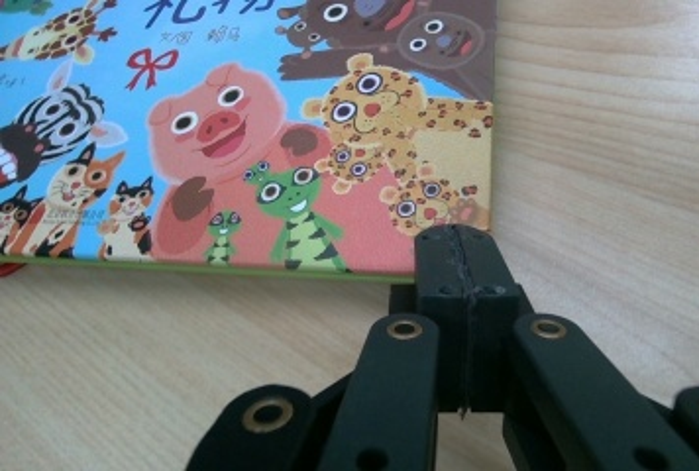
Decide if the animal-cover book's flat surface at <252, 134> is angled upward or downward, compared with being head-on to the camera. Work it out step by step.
Normal (right, down, forward): x=-0.30, y=-0.43, z=-0.85
Result: Upward

